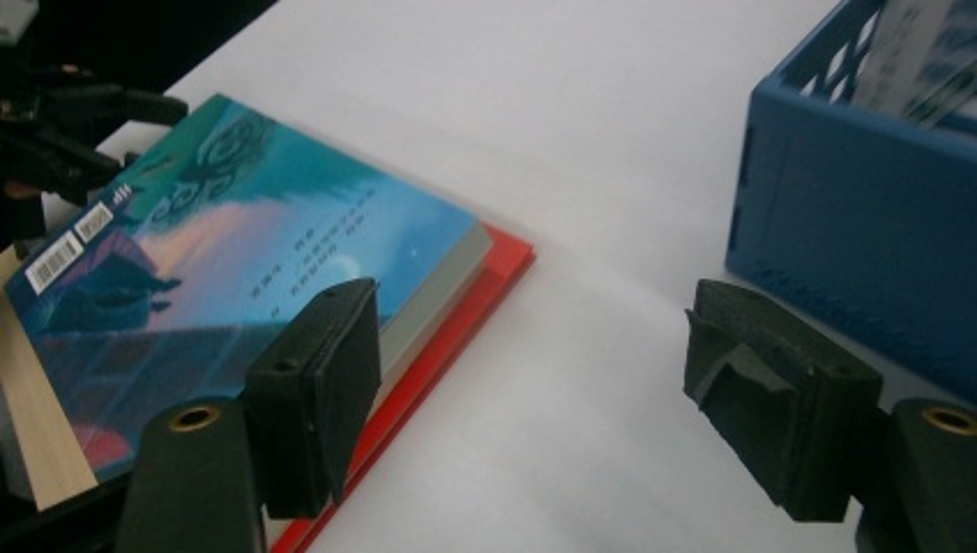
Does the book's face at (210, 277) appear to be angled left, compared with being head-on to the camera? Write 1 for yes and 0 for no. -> 1
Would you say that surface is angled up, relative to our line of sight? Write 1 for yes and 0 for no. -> 1
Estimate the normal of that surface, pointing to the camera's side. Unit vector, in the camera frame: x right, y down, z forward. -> (-0.32, -0.50, -0.81)
